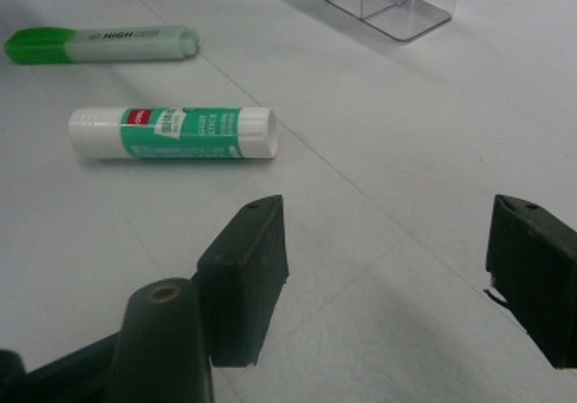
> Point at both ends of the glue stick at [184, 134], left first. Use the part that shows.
[70, 131] and [277, 135]
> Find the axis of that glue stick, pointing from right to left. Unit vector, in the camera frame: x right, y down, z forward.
x=-0.99, y=-0.02, z=0.16
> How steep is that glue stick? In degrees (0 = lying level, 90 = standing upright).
1 deg
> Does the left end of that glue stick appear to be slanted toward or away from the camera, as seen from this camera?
Away from the camera
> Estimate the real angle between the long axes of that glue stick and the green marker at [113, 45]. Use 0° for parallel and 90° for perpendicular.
2 deg
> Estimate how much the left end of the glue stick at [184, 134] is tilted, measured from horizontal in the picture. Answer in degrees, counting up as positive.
1
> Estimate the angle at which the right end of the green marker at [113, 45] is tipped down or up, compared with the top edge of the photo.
0 deg
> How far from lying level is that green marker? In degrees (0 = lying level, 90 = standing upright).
0 deg
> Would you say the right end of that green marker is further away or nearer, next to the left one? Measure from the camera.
Nearer
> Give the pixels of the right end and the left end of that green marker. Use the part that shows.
[199, 44] and [2, 44]
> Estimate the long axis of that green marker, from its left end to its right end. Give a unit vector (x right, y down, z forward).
x=0.99, y=-0.01, z=-0.17
